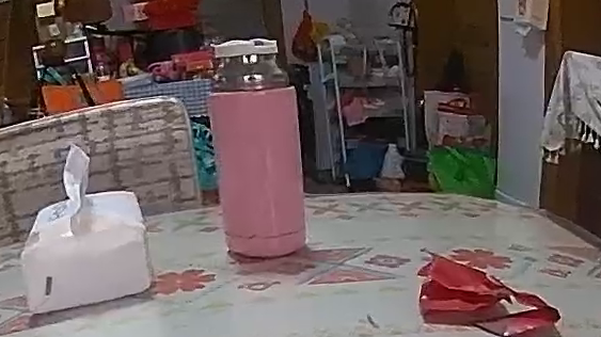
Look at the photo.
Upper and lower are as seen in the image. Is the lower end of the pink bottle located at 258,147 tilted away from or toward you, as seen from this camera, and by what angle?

7° away from me

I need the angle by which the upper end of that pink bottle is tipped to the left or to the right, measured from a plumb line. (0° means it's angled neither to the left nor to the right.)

0°

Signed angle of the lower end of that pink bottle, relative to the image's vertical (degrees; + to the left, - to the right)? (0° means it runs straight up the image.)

-6

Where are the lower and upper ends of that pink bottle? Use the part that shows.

268,257 and 246,39

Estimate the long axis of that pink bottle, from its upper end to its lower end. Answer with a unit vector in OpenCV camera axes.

[0.06, 0.99, 0.15]

